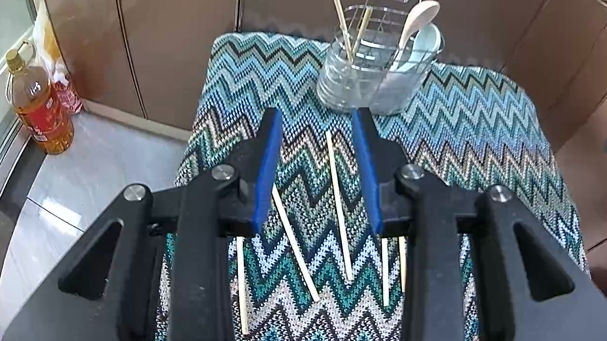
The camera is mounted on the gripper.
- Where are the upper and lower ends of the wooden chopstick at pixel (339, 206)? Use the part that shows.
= (327, 129) and (350, 281)
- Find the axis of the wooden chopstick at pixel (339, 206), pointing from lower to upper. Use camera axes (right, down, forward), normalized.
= x=-0.07, y=-0.91, z=0.42
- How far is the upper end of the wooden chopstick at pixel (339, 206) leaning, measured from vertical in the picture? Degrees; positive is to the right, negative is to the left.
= -9
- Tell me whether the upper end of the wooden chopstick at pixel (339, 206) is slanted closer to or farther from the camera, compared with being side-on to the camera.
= farther
